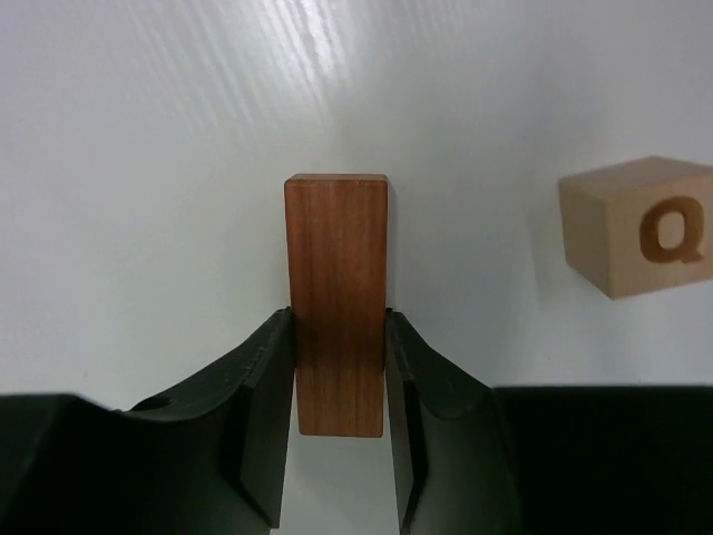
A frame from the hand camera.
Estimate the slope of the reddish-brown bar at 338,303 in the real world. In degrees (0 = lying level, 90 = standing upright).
0°.
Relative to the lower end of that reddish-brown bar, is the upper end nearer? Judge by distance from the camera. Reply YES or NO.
YES
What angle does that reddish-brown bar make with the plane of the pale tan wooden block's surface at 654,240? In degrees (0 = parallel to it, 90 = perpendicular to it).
1°.
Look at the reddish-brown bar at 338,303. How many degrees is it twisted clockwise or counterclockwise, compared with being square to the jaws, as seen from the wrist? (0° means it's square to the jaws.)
0°.
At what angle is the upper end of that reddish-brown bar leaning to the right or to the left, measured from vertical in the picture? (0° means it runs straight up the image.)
To the left by 2°.
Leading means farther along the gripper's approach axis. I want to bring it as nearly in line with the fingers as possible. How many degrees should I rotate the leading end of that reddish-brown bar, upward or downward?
Turn it downward by 60°.
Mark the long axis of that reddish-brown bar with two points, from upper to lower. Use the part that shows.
335,174 and 342,438
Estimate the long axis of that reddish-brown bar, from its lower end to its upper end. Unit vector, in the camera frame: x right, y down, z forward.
x=-0.01, y=-0.94, z=-0.34
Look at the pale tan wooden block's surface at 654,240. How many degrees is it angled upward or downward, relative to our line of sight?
Downward by 20°.
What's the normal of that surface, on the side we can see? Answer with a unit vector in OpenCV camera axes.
x=-0.09, y=0.35, z=-0.93
